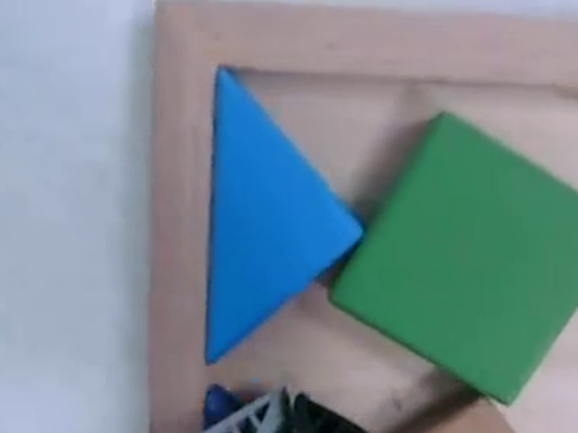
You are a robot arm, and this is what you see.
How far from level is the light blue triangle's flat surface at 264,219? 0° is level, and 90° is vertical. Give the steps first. Normal (right, down, forward): (-0.13, 0.09, -0.99)
Up: (-0.09, 0.11, -0.99)
Result: 3 degrees.
